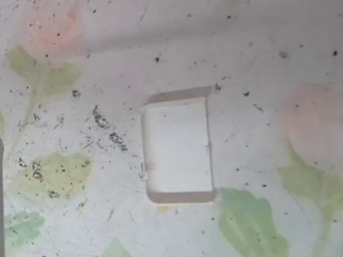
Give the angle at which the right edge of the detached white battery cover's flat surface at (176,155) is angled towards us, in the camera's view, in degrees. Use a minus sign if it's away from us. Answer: 0
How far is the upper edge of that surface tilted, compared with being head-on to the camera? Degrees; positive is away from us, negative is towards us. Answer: 0
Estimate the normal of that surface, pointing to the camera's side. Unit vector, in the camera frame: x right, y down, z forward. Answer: [0.00, -0.06, -1.00]
